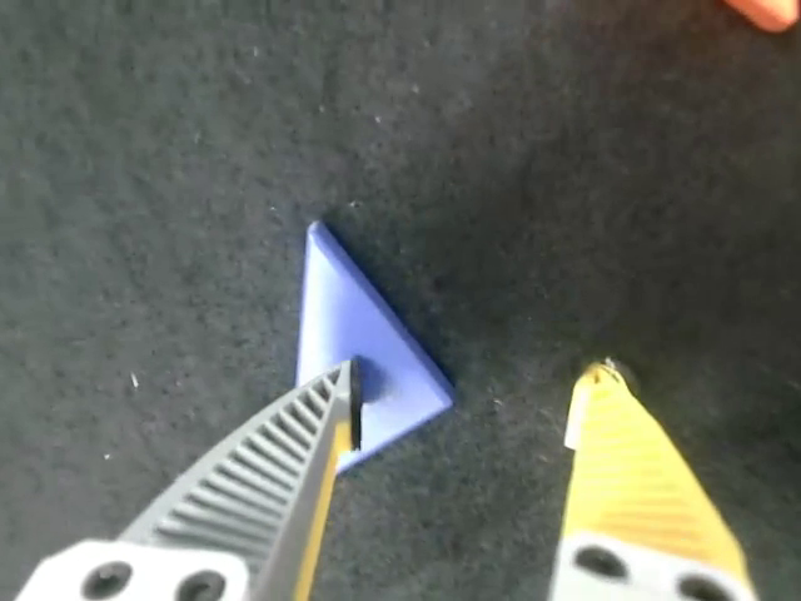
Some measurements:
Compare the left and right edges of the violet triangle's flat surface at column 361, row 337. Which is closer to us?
The right edge.
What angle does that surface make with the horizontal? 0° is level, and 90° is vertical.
6°.
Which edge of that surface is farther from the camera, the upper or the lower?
The lower edge.
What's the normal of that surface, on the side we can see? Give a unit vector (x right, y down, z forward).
x=-0.21, y=0.31, z=-0.93
